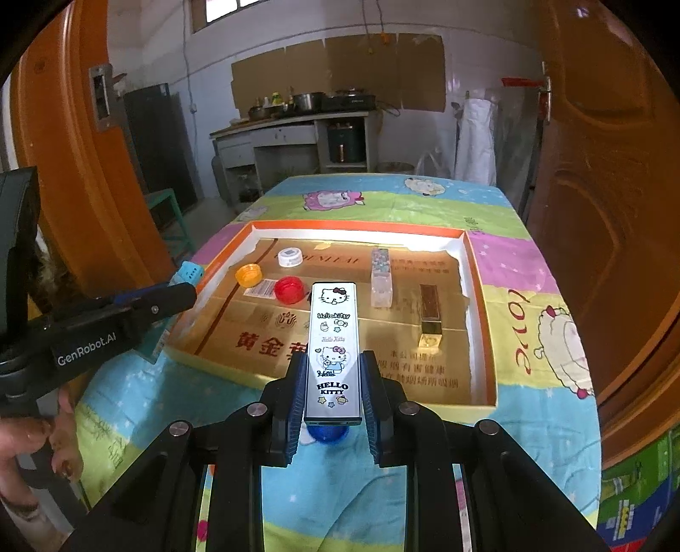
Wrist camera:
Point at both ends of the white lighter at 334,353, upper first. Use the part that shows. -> 334,282 and 334,425
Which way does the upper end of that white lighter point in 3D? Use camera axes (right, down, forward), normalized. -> x=-0.01, y=-0.72, z=0.69
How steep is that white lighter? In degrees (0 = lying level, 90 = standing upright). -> 8°
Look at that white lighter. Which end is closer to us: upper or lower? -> lower
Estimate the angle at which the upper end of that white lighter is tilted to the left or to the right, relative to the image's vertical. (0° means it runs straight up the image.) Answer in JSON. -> {"direction": "none", "degrees": 0}
